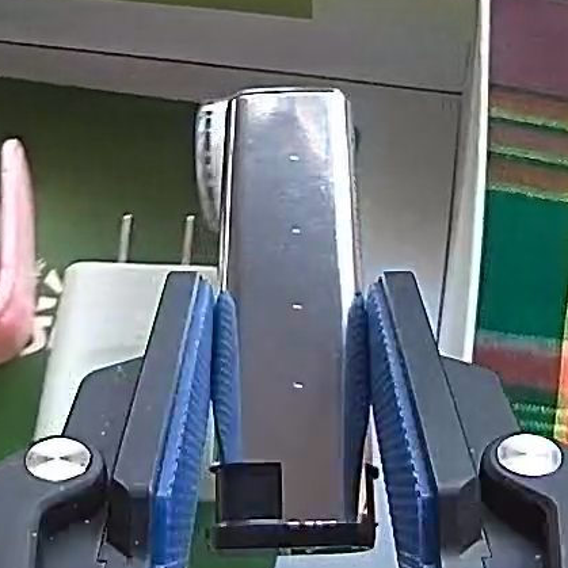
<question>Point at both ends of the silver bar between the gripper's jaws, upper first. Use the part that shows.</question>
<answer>(x=290, y=89) and (x=300, y=549)</answer>
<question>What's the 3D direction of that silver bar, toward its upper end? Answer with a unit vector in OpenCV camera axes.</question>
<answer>[-0.01, -0.90, 0.43]</answer>
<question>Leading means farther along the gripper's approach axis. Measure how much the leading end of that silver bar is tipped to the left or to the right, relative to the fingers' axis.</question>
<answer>1 deg left</answer>
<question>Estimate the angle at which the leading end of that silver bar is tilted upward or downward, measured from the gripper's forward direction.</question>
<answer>36 deg up</answer>
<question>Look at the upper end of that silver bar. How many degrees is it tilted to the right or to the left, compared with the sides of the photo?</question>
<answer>1 deg left</answer>
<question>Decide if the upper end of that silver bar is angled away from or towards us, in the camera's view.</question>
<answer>away</answer>
